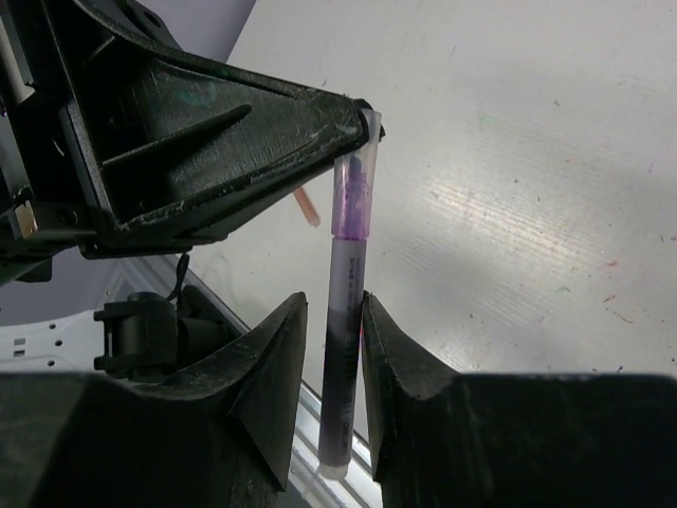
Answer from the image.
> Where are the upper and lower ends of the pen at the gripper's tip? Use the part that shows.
(x=360, y=109) and (x=332, y=478)
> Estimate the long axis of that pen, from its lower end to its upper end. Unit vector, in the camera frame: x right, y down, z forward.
(0.07, -0.99, -0.12)
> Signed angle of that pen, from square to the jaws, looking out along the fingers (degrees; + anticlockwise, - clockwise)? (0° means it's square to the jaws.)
-6
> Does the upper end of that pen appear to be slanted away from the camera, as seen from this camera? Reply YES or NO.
NO
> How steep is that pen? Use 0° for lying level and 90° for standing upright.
14 degrees.
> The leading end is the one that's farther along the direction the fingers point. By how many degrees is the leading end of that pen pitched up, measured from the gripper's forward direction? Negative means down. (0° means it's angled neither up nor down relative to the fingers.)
46
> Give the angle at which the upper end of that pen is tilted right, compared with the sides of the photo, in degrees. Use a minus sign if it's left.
4
